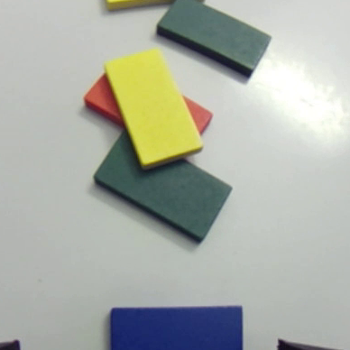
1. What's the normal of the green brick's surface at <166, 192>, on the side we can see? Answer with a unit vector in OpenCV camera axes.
(0.09, -0.30, -0.95)
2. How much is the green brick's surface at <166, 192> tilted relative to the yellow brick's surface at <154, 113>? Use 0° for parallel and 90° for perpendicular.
1 deg
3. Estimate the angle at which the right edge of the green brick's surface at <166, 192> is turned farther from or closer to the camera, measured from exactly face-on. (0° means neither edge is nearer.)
Farther by 4 deg
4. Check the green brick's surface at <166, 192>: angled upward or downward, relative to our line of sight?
Up
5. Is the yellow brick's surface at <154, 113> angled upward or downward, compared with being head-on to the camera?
Up
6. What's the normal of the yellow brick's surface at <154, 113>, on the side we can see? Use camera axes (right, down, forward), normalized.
(0.08, -0.31, -0.95)
